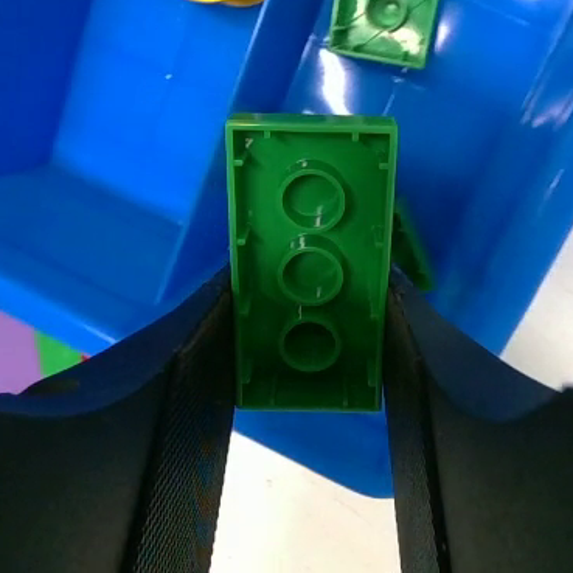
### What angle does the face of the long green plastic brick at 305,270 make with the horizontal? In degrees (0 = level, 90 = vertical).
9 degrees

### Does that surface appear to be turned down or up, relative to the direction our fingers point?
up

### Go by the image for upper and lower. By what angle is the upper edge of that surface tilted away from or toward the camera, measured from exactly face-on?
toward by 22 degrees

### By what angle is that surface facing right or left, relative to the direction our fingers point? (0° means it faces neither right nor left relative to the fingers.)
left by 1 degree

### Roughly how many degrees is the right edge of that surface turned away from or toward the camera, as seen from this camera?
toward by 4 degrees

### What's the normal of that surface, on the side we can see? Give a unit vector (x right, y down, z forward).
(-0.09, 0.40, -0.91)

